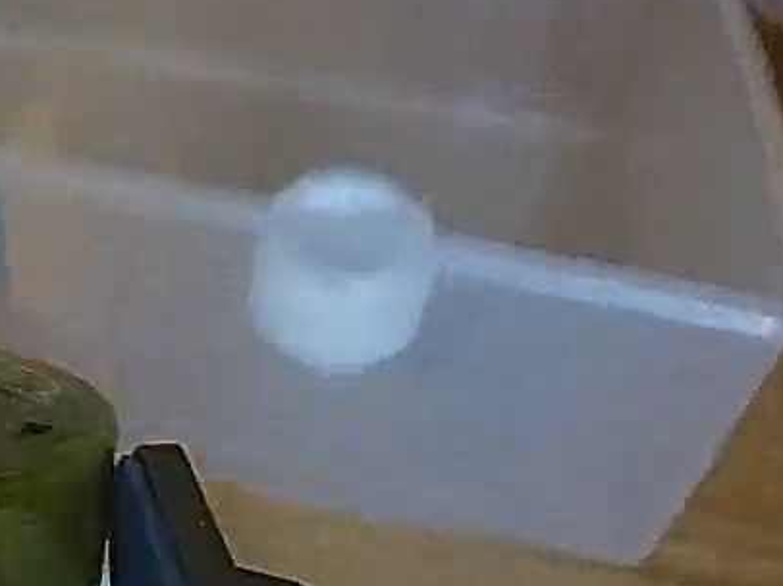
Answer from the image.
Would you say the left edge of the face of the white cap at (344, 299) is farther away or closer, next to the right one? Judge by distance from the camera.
farther away

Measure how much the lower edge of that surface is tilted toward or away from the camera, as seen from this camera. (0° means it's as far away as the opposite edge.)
49 deg away

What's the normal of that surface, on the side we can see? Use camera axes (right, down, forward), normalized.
(-0.11, 0.74, -0.66)

